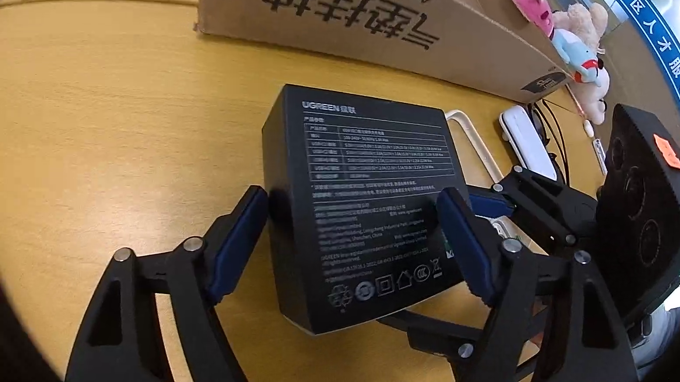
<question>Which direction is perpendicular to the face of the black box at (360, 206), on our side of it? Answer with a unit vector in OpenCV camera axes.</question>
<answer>(0.43, -0.22, -0.88)</answer>
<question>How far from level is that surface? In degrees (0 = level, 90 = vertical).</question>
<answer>2°.</answer>
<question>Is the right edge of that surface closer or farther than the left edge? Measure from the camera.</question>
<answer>Farther.</answer>
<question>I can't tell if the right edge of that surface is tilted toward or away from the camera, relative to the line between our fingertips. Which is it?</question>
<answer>Away from the camera.</answer>
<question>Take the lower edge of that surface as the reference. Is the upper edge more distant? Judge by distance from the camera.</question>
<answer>Yes.</answer>
